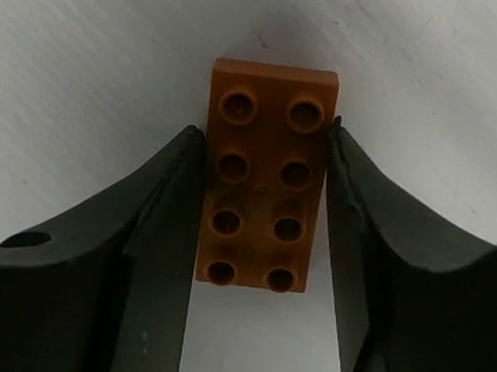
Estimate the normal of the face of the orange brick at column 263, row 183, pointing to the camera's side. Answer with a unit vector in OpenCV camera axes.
(-0.09, 0.50, -0.86)
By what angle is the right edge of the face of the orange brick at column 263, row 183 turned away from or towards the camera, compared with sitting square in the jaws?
Towards the camera by 1°
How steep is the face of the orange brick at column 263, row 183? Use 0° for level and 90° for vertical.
1°
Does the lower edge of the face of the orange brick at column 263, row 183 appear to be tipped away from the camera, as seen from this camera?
Yep
